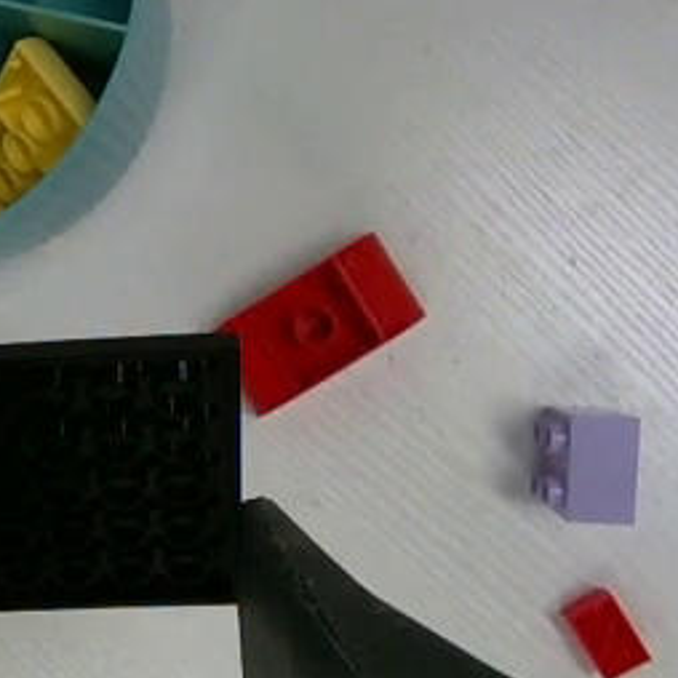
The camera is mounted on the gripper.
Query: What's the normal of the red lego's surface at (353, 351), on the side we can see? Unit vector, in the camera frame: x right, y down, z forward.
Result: (0.04, 0.04, -1.00)
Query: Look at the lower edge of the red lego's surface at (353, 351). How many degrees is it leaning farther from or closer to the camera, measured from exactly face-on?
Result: farther from the camera by 3°
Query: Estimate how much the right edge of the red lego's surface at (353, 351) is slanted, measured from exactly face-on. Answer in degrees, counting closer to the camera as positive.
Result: -3
